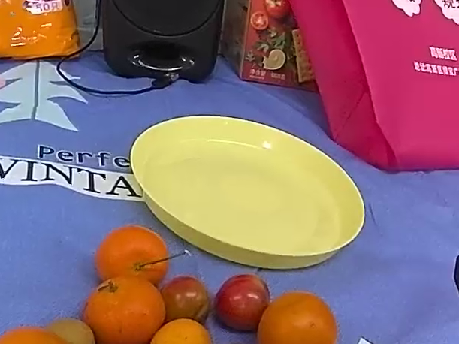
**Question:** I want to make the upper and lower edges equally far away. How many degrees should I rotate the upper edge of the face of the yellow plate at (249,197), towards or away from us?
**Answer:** turn it towards us by 58°

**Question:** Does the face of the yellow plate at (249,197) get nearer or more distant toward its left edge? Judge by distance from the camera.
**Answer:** nearer

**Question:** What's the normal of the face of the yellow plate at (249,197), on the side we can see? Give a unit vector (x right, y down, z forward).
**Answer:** [0.24, -0.84, -0.48]

